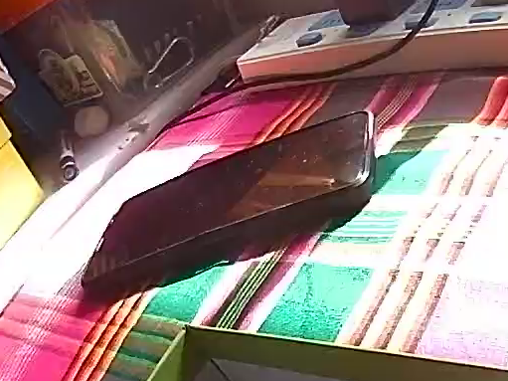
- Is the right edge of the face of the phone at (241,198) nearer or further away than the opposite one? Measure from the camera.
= Nearer.
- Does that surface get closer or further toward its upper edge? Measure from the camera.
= Further.
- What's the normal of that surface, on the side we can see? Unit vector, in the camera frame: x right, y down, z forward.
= (-0.45, -0.78, -0.44)
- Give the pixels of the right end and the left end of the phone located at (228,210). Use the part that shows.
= (385,155) and (77,276)
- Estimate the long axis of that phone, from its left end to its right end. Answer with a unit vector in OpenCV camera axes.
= (0.89, -0.32, -0.34)
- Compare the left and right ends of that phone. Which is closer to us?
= Right.
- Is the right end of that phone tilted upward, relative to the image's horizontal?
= Yes.
